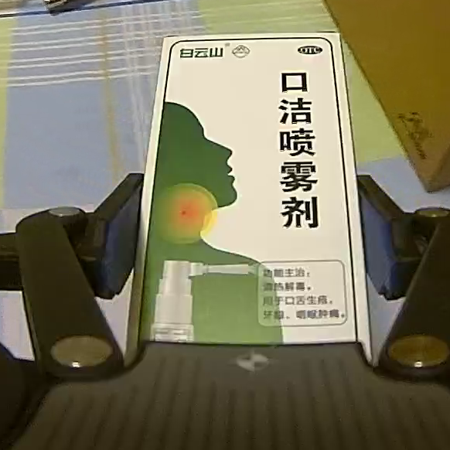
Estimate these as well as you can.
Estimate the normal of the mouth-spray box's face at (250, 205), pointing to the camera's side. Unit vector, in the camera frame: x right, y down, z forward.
[-0.08, -0.42, -0.90]
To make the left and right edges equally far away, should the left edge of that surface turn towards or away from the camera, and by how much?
Turn it 3 deg towards the camera
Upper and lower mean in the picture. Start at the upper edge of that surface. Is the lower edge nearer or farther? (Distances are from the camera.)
Nearer
